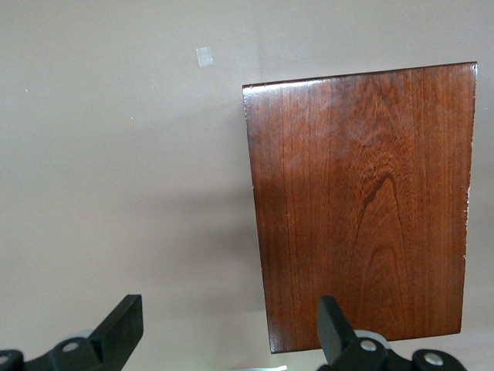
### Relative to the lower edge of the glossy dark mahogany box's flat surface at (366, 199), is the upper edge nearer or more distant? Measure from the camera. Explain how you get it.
Normal (right, down, forward): (0.01, 0.21, -0.98)
Result: nearer

